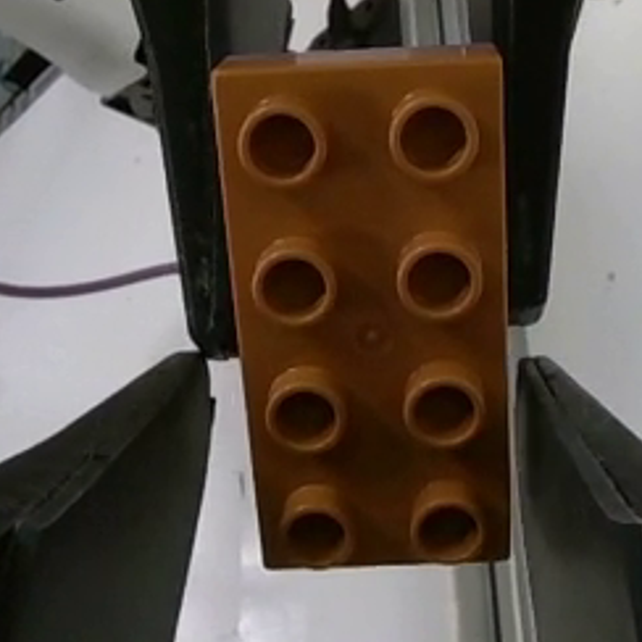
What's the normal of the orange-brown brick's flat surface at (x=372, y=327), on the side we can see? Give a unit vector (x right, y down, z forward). x=-0.10, y=0.32, z=-0.94
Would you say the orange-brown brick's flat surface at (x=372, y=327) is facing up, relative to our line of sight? Nope
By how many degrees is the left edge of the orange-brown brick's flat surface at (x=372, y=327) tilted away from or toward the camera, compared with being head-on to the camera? 4 deg away
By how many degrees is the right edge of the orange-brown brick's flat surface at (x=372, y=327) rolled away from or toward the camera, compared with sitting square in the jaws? 1 deg toward
